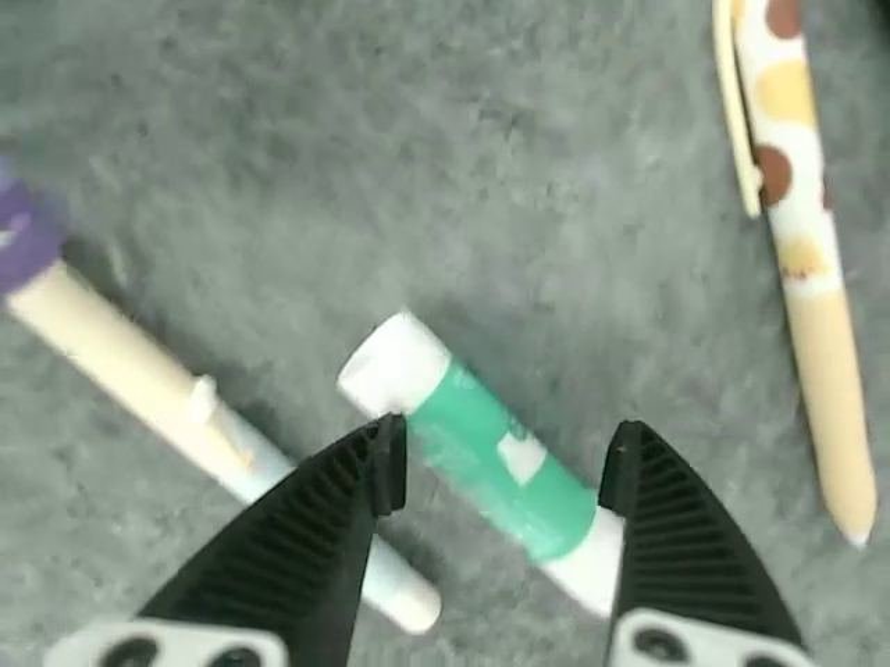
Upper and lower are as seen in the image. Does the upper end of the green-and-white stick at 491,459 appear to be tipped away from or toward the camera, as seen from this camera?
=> toward
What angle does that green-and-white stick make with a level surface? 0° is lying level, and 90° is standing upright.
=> 5 degrees
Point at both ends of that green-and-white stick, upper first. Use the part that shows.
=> 370,333 and 625,599
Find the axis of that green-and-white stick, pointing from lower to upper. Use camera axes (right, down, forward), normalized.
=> [-0.67, -0.72, -0.19]
